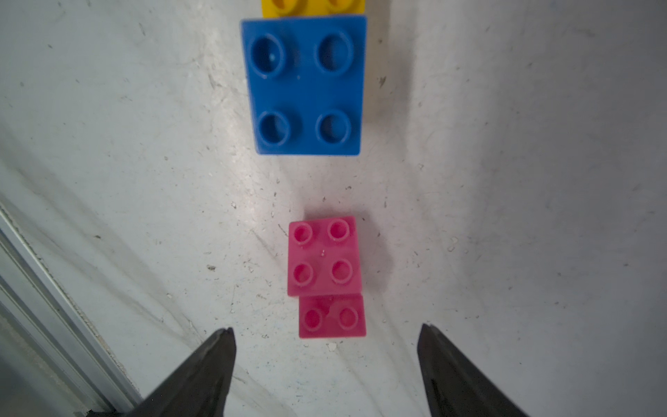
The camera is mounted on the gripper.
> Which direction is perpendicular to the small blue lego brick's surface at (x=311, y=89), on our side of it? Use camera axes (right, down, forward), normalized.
[-0.03, 0.41, -0.91]
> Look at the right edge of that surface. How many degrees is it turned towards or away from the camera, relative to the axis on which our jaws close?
towards by 4°
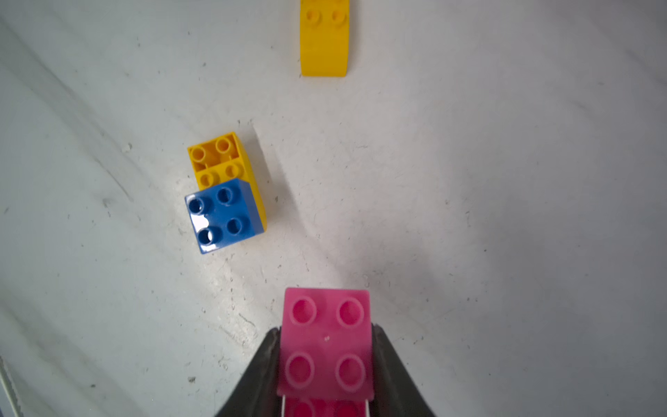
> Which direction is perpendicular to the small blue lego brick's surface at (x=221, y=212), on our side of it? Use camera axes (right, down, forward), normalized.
[0.08, -0.04, -1.00]
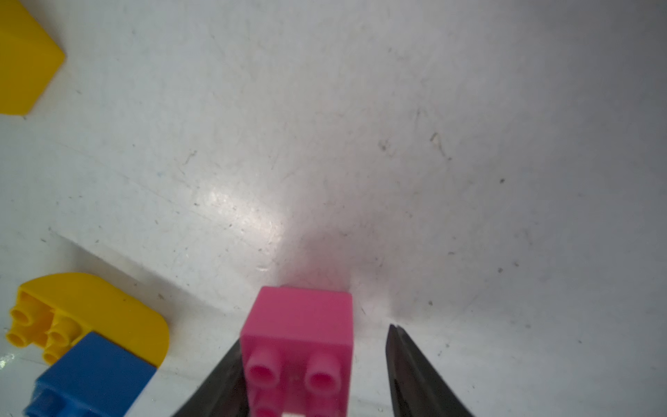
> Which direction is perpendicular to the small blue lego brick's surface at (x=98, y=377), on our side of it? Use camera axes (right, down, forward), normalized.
[0.55, -0.73, -0.41]
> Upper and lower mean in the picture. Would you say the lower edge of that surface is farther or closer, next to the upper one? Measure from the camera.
closer
